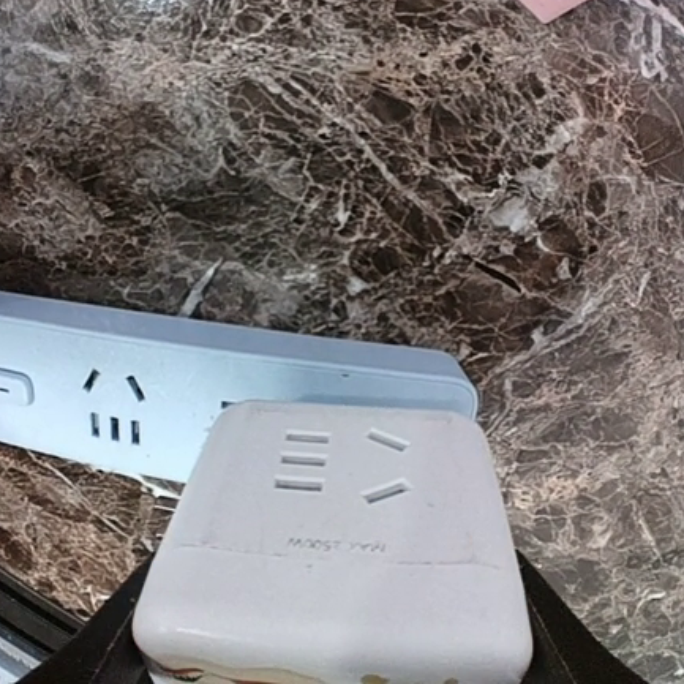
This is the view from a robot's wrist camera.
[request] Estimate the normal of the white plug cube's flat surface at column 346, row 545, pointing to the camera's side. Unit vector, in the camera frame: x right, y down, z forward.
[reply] x=0.08, y=-0.87, z=-0.49
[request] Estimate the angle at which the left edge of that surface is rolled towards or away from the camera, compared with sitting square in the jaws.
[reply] 4° towards.
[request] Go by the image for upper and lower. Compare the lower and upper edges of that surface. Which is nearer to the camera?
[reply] Lower.
